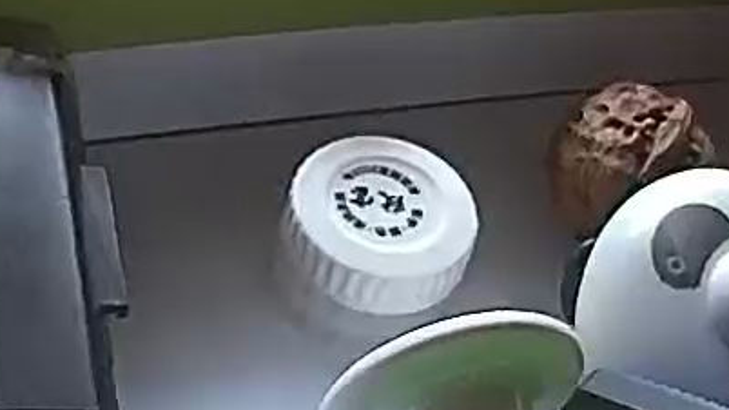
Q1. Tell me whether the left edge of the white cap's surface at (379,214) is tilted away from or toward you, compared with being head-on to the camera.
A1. Toward me

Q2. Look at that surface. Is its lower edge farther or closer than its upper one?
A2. Closer

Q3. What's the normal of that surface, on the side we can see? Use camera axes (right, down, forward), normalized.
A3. (0.20, -0.64, -0.74)

